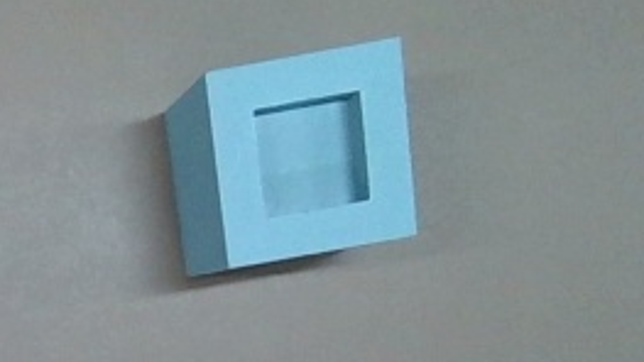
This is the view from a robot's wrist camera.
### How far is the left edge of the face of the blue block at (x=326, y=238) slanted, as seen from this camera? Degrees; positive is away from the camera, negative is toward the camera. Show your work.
Normal (right, down, forward): [0.34, -0.12, -0.93]
Result: -20

